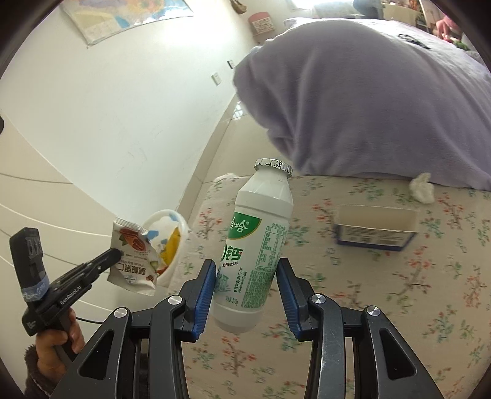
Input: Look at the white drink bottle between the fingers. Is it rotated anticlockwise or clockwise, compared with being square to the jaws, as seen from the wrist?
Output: clockwise
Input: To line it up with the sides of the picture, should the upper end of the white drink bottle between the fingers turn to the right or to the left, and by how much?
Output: turn it left by 15 deg
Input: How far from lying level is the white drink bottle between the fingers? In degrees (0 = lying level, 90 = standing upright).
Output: 22 deg
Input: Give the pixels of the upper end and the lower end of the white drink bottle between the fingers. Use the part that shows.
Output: (276, 159) and (229, 332)
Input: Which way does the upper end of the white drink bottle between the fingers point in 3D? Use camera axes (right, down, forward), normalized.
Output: [0.25, -0.97, 0.05]
